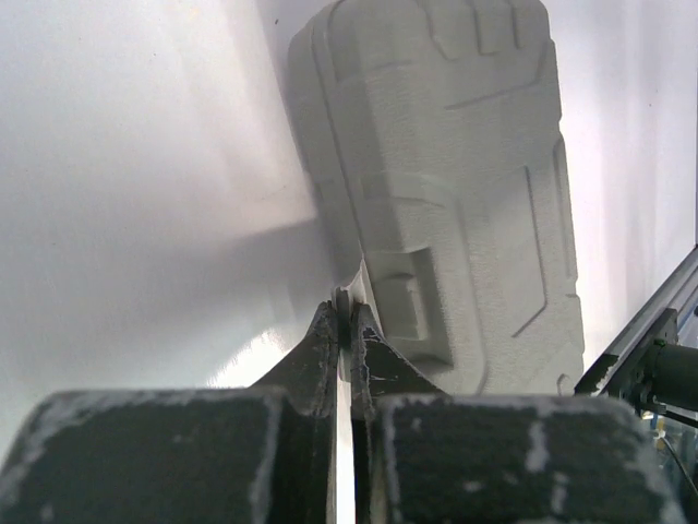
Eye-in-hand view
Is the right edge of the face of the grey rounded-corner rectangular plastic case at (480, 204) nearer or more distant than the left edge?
More distant

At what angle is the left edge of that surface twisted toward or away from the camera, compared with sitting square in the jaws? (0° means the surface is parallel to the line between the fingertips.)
38 deg toward

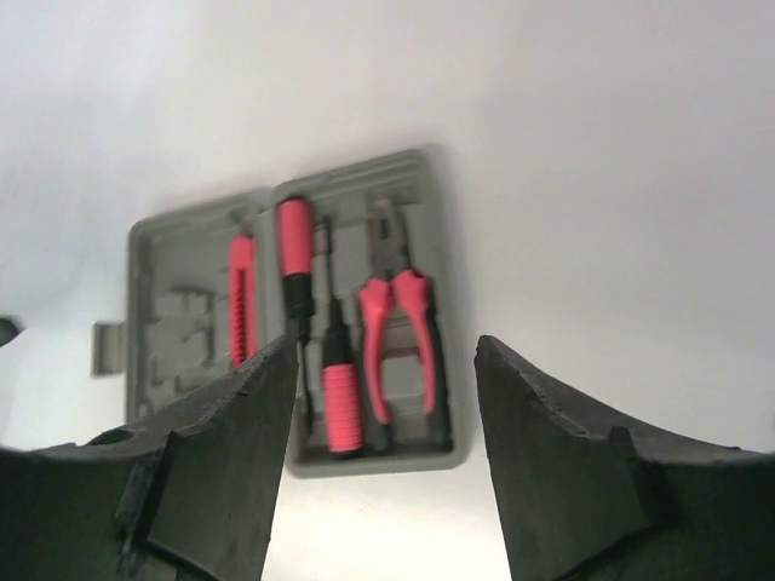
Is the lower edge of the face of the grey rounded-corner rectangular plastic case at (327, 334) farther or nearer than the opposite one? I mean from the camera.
Nearer

